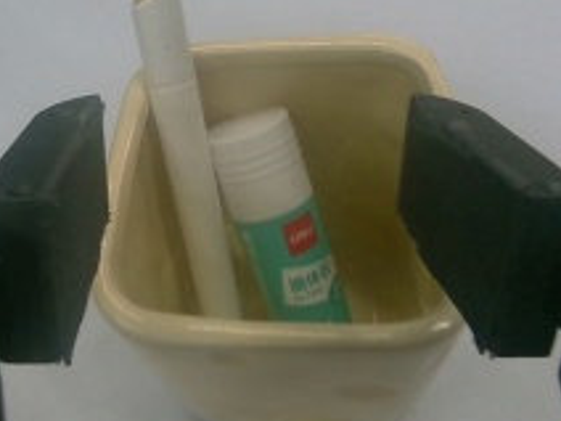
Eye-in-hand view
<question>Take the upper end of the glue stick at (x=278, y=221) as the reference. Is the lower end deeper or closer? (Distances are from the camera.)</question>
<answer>Deeper.</answer>
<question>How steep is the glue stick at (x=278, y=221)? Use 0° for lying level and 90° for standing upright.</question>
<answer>45°.</answer>
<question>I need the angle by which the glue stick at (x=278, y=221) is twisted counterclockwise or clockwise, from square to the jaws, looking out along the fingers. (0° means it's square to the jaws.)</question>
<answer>20° counterclockwise.</answer>
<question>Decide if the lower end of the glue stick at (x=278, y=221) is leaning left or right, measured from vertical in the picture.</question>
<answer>Right.</answer>
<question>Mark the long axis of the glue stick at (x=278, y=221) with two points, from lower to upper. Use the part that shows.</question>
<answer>(x=317, y=332) and (x=241, y=116)</answer>
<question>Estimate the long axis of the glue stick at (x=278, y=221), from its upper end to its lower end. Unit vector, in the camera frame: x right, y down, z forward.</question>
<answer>[0.31, 0.90, 0.30]</answer>
